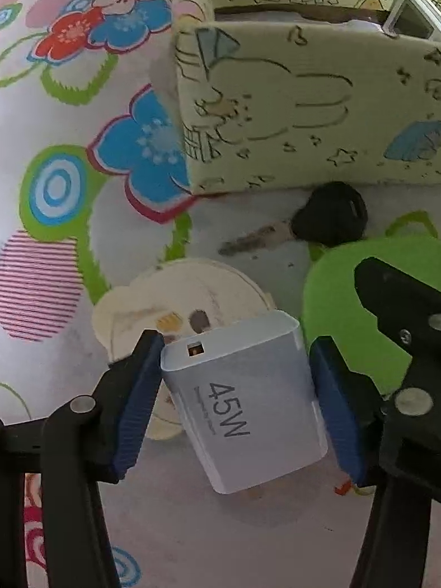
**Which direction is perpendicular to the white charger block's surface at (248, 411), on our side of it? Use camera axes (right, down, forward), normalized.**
[0.12, 0.12, -0.99]

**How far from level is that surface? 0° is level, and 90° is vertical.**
18 degrees

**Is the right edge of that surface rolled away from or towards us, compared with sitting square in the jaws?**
away from us

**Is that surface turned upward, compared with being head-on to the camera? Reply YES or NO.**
NO

